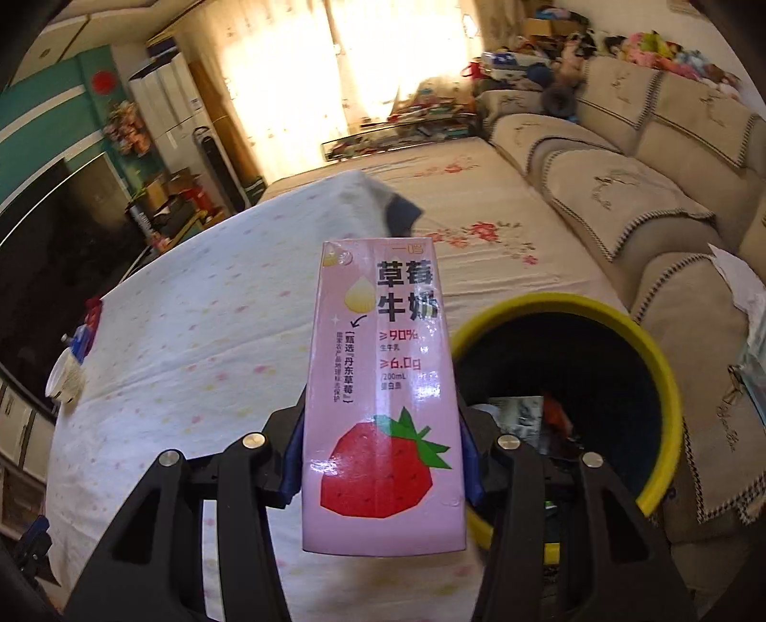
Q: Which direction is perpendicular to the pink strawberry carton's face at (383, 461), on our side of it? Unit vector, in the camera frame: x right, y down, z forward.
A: x=-0.02, y=-0.61, z=-0.80
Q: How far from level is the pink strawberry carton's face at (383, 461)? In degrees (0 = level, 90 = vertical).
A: 12°
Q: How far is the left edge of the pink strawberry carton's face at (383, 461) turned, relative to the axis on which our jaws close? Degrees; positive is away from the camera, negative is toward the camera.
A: 2
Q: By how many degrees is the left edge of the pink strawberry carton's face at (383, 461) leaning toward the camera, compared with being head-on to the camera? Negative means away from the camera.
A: -1
